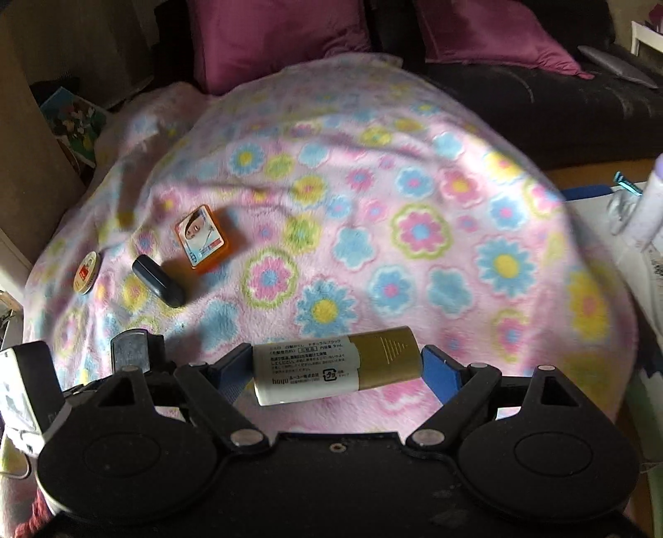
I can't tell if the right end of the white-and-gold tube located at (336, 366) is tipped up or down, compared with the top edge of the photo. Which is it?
up
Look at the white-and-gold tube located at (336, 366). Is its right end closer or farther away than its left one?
farther away
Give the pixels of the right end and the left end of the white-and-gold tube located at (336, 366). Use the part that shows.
(419, 348) and (252, 380)
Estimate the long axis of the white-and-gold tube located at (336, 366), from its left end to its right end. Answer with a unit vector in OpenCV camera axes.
(0.97, -0.12, 0.20)
